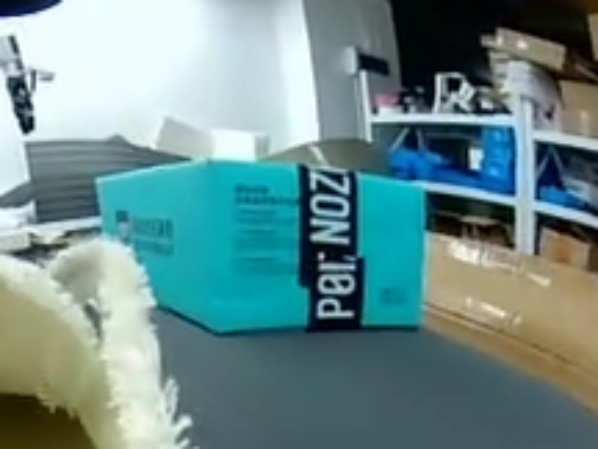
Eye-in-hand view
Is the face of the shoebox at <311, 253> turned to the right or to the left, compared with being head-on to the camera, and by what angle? to the right by 33 degrees
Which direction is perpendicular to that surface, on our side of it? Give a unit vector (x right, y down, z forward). (0.53, 0.06, -0.84)
